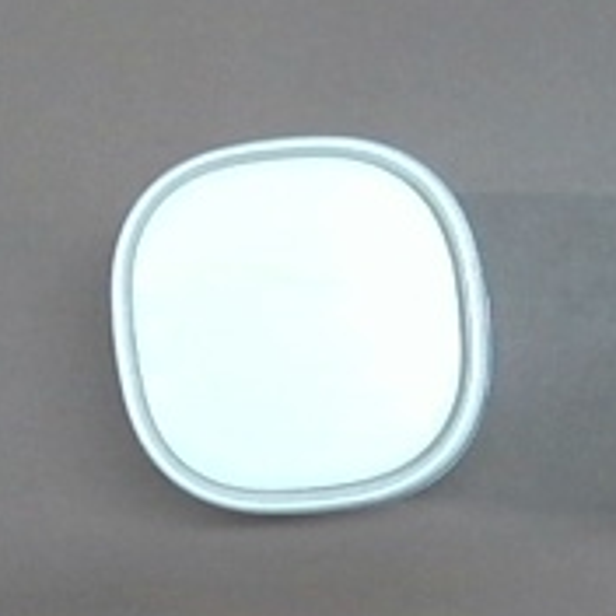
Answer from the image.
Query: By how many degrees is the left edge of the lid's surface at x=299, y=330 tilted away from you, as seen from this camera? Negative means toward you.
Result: 8
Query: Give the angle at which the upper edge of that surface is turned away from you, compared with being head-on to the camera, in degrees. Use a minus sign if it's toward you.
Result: 3
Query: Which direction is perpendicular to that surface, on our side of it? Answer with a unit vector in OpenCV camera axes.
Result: [-0.13, -0.07, -0.99]
